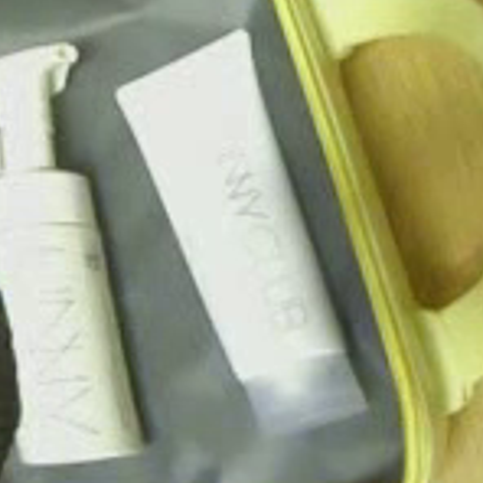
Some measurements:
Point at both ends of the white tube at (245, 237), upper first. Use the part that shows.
(176, 47) and (316, 425)

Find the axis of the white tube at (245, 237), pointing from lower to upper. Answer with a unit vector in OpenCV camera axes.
[-0.30, -0.95, 0.12]

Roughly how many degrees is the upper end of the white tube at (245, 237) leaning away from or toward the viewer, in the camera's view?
Away by 7 deg.

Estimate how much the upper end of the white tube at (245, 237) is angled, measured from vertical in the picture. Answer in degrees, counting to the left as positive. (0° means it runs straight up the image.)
20

